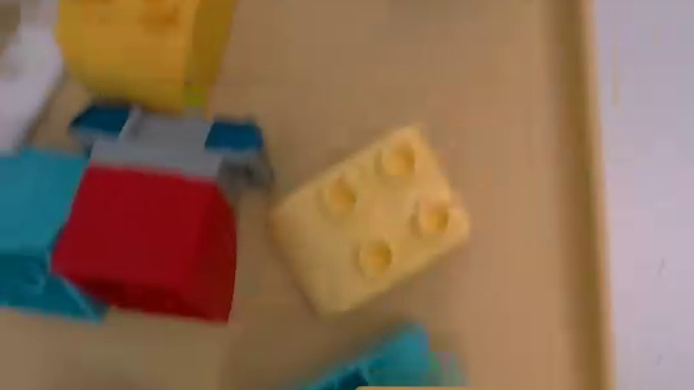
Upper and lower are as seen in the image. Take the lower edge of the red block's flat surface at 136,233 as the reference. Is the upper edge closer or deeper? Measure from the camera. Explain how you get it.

Normal (right, down, forward): [-0.04, -0.43, -0.90]
Result: deeper

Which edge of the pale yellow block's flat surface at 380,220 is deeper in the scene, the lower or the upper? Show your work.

Normal (right, down, forward): [-0.17, -0.19, -0.97]
Result: the upper edge

